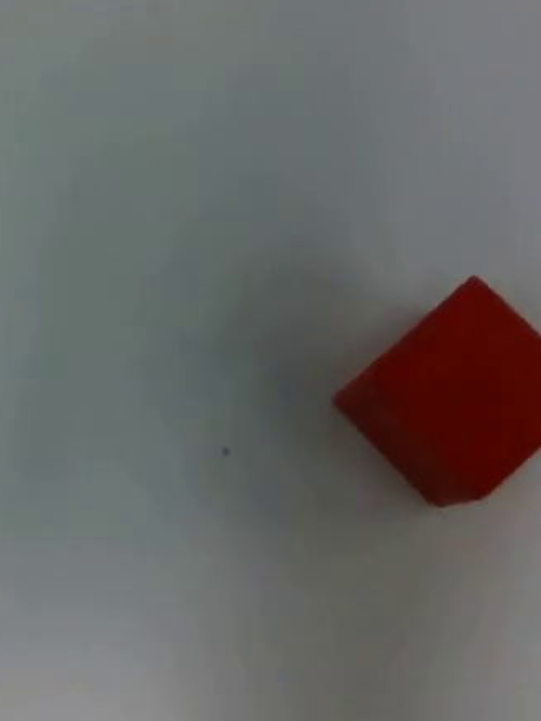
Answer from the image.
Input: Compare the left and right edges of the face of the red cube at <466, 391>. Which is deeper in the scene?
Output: The right edge.
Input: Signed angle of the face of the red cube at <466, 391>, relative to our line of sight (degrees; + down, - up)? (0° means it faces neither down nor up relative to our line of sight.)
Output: -11
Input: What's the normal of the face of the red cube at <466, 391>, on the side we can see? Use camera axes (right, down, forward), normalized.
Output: x=0.10, y=-0.20, z=-0.97
